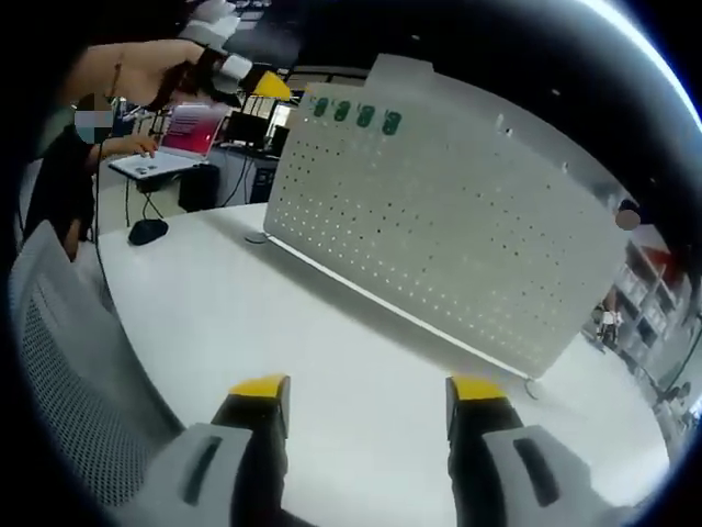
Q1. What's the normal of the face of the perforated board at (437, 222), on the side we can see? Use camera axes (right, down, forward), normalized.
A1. x=-0.43, y=0.26, z=-0.86

